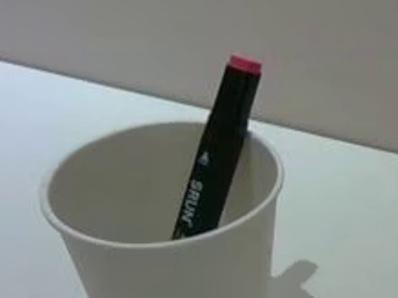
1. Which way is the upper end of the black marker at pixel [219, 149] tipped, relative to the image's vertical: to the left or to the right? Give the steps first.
Ends: upper [245, 58]; lower [193, 242]
Result: right
